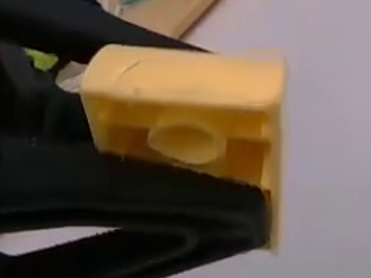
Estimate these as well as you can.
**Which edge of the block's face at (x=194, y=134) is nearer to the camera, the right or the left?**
Right

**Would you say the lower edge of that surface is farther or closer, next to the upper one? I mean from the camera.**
Farther

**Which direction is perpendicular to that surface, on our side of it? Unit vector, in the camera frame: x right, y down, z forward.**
[-0.20, 0.82, -0.53]

